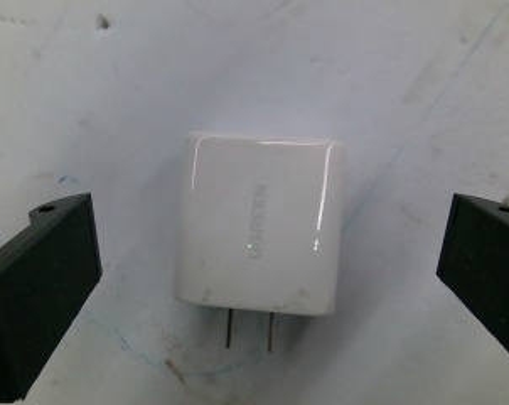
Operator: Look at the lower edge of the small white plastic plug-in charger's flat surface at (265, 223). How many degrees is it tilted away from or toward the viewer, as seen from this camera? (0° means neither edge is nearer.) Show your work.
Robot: Normal (right, down, forward): (-0.02, -0.05, -1.00)
Result: 0 degrees
